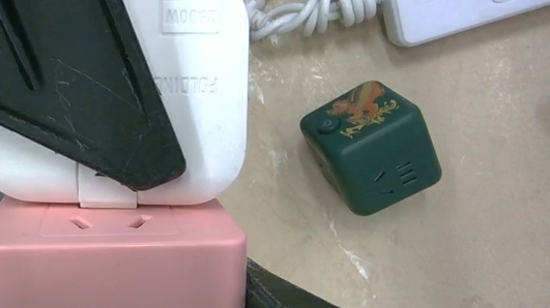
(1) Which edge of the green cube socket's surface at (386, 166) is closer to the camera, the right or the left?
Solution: the left edge
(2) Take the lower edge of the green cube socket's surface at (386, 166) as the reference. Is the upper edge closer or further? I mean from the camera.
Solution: closer
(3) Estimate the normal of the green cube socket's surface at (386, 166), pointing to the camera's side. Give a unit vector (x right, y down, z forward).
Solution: (0.30, 0.44, -0.84)
